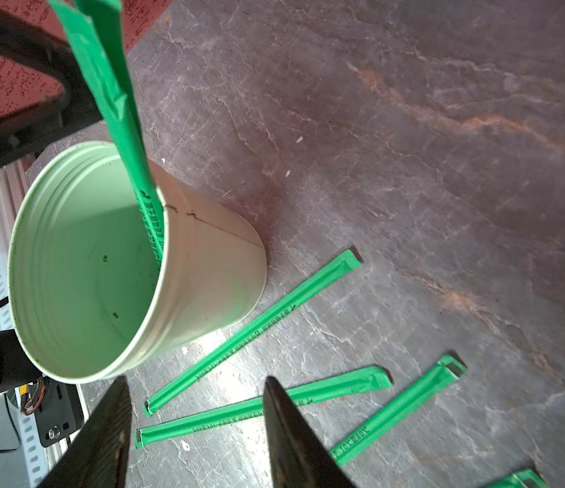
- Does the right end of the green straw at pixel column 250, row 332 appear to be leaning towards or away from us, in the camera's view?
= towards
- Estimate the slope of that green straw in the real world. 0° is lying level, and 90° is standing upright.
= 1 deg
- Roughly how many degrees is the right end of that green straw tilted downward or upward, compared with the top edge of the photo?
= up by 37 deg
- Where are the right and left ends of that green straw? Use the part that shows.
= column 354, row 255 and column 144, row 410
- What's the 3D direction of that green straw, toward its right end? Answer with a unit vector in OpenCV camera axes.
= x=0.77, y=-0.63, z=-0.09
